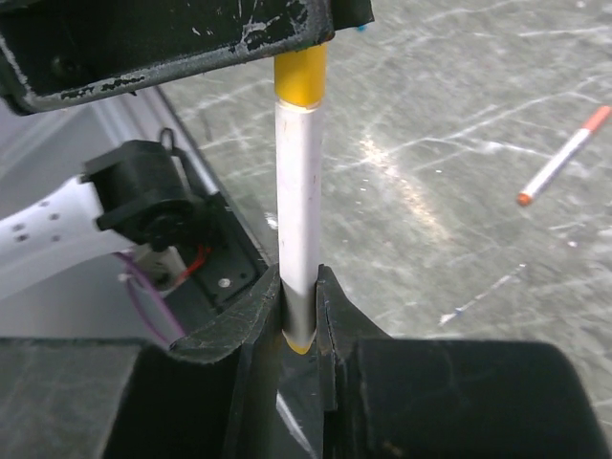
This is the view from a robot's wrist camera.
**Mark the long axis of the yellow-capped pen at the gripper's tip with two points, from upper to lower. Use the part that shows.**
column 298, row 43 and column 300, row 353

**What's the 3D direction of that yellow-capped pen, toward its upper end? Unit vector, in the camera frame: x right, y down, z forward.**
[0.00, -0.84, -0.54]

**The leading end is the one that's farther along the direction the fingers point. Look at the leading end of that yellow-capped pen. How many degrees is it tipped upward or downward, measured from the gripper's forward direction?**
up by 72 degrees

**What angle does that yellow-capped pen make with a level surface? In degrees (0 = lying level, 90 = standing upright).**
41 degrees

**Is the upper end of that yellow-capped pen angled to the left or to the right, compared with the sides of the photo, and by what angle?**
0 degrees

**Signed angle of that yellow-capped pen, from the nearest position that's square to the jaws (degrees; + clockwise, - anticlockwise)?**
1

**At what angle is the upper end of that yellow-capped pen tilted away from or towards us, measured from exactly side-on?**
towards by 34 degrees

